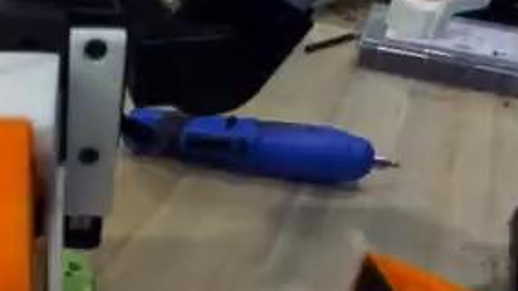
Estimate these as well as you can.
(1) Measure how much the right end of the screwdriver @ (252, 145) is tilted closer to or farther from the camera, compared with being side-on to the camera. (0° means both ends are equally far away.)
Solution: farther by 3 degrees
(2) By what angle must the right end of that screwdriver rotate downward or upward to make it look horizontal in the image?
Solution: turn it up by 8 degrees
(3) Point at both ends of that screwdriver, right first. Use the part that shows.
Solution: (398, 165) and (121, 127)
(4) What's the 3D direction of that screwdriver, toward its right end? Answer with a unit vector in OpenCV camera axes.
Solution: (0.99, 0.16, 0.06)
